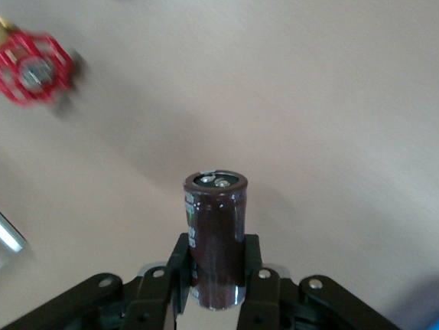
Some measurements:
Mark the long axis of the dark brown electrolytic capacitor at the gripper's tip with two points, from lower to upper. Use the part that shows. x=221, y=309 and x=214, y=171
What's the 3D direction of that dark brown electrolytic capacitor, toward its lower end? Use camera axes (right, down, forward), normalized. [0.05, 0.96, 0.27]
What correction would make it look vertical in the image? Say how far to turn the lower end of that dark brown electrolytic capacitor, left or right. turn it 3° left
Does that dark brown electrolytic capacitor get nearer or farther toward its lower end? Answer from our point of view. farther
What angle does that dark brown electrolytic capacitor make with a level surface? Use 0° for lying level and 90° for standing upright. 1°
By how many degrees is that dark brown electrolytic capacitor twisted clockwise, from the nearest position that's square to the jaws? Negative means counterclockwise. -1
